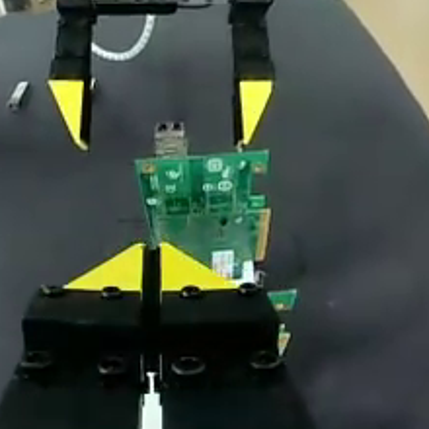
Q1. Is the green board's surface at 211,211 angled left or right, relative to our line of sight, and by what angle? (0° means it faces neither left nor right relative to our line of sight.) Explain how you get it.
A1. Normal (right, down, forward): x=0.09, y=0.78, z=-0.62
Result: 7° right.

